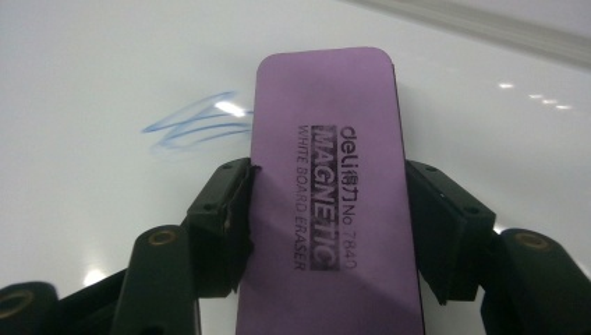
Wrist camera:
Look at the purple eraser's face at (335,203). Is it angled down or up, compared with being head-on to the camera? Up.
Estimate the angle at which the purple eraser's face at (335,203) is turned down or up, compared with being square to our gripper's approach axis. Up by 35°.
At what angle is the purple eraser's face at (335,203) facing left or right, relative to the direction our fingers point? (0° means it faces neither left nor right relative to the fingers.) Left by 9°.
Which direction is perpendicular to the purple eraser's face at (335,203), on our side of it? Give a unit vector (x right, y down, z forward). (-0.12, -0.30, -0.95)
